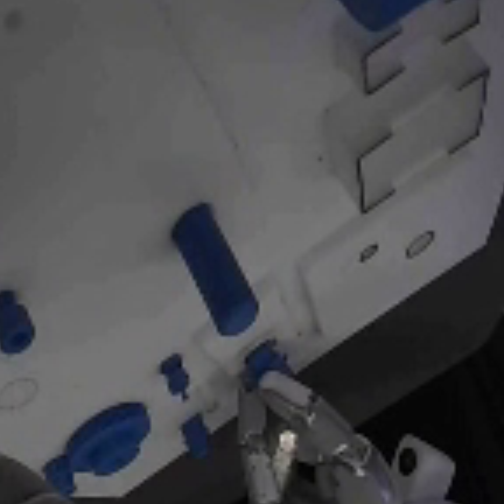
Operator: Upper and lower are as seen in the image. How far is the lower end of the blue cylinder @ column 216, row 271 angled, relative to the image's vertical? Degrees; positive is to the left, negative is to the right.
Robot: -27
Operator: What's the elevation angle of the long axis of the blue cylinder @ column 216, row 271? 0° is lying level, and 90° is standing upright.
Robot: 85 deg
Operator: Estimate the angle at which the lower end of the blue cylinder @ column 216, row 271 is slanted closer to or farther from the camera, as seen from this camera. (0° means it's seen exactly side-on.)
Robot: closer by 26 deg
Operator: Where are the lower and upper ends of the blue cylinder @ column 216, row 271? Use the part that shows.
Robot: column 245, row 330 and column 186, row 213
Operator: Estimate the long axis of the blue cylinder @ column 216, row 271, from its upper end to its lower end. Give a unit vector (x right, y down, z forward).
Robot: x=0.50, y=0.76, z=-0.42
